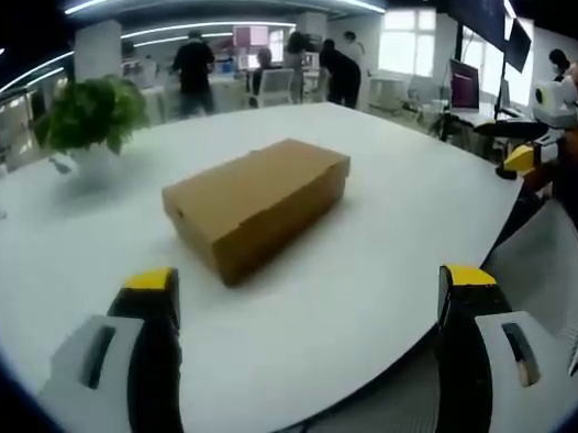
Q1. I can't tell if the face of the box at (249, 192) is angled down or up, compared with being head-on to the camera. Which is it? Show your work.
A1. Normal (right, down, forward): x=0.00, y=-0.78, z=-0.63
Result: Up.

